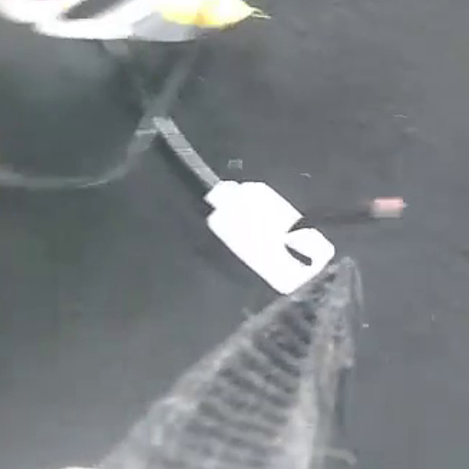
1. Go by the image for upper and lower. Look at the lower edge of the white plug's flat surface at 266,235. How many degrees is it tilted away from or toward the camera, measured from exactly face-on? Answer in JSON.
{"direction": "away", "degrees": 3}
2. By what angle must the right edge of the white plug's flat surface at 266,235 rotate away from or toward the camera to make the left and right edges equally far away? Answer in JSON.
{"turn": "toward", "degrees": 8}
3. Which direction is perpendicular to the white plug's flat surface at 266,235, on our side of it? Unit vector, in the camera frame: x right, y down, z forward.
(0.09, 0.05, -0.99)
